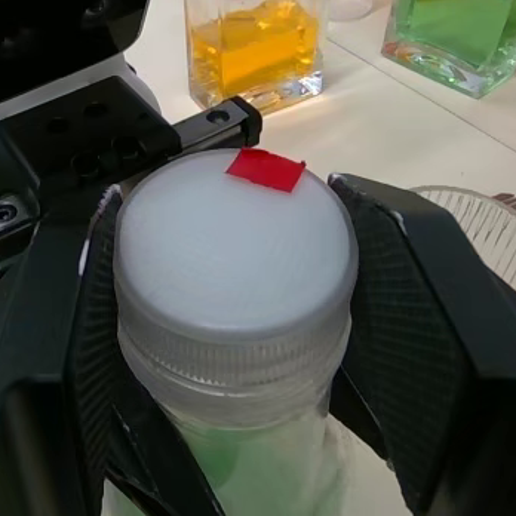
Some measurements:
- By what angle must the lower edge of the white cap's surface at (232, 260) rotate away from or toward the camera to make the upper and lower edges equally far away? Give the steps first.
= Normal (right, down, forward): x=0.01, y=-0.60, z=-0.80
Result: turn it away from the camera by 37 degrees
